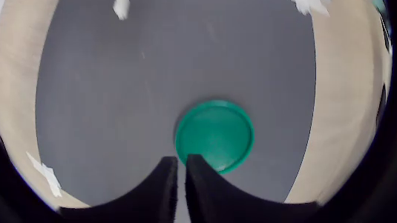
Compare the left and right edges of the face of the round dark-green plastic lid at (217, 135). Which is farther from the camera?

the right edge

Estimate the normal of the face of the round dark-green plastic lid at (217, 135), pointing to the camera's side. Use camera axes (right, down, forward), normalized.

x=0.08, y=0.00, z=-1.00

